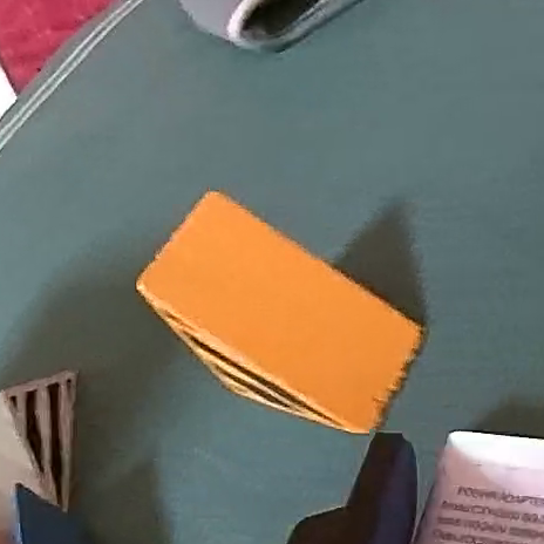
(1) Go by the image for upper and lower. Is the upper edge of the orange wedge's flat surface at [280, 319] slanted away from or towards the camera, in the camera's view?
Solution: Away from the camera
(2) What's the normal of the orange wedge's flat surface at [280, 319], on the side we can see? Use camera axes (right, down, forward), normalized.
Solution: x=0.15, y=-0.30, z=-0.94
